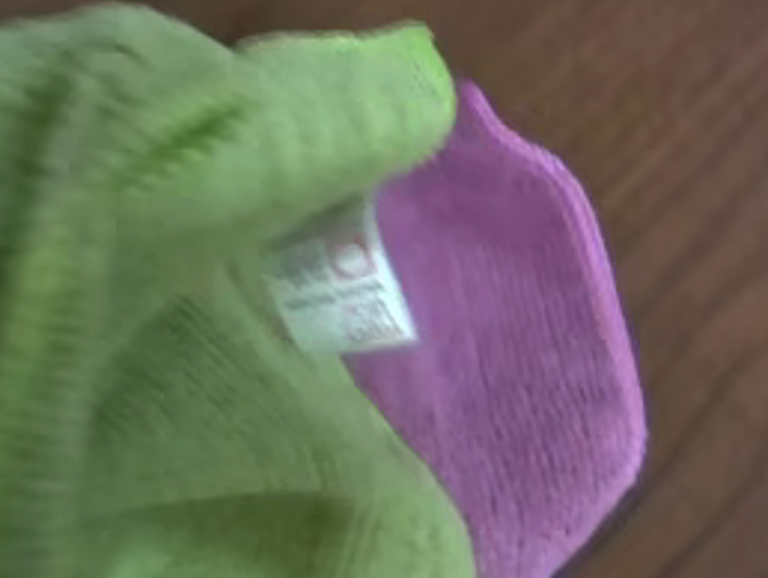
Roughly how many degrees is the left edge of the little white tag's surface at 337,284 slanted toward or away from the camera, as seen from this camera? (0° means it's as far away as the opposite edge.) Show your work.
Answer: Normal (right, down, forward): (0.33, 0.32, -0.89)
Result: 18° toward
